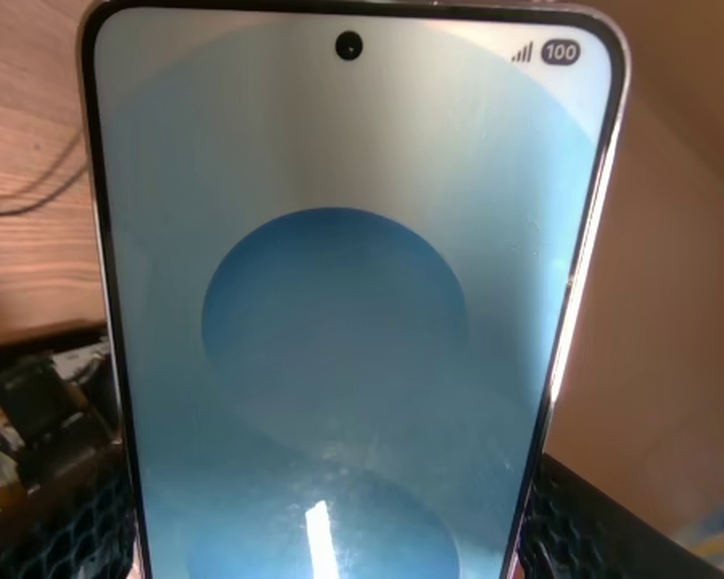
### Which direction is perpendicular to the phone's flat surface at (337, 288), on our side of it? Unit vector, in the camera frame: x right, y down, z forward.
[0.01, 0.34, -0.94]

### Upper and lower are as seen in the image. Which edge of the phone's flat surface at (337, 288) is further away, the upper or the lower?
The lower edge.

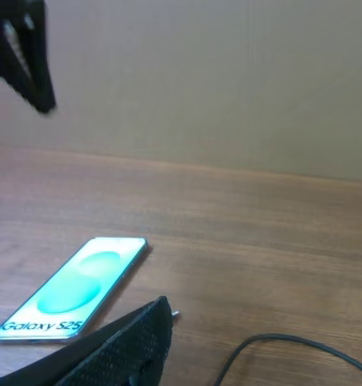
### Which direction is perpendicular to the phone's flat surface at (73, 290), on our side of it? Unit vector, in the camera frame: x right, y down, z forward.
[-0.14, -0.90, -0.42]

